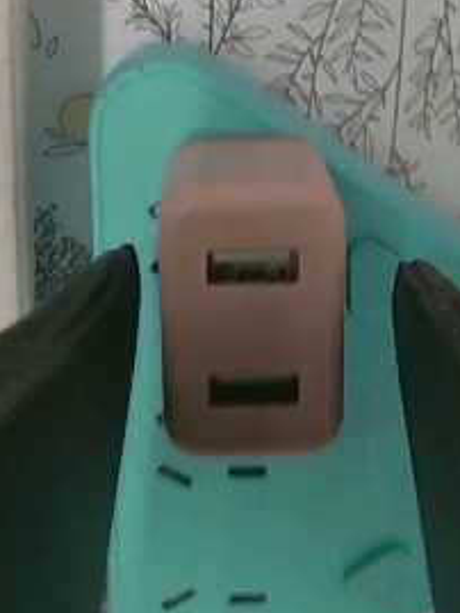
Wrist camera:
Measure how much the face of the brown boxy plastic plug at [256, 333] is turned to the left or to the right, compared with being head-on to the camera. to the right by 4°
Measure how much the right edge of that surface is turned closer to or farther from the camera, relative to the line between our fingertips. farther from the camera by 5°
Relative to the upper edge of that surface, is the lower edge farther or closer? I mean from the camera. farther
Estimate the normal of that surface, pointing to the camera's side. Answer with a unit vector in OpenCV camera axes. (0.03, 0.35, -0.94)
